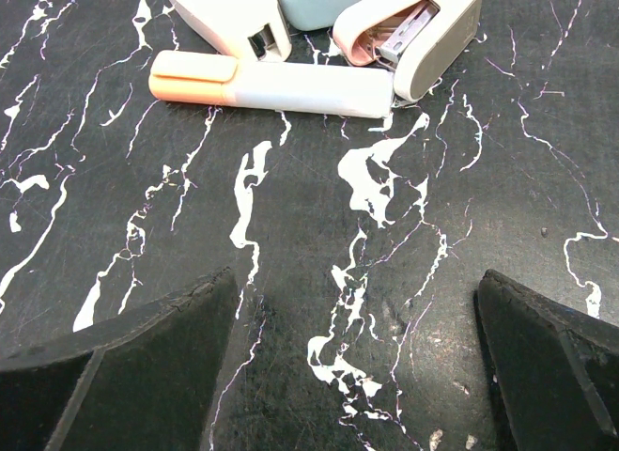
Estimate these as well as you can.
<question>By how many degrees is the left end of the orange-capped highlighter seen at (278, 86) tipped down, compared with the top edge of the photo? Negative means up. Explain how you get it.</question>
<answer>Ends: left (148, 72); right (393, 98)
Result: -6</answer>
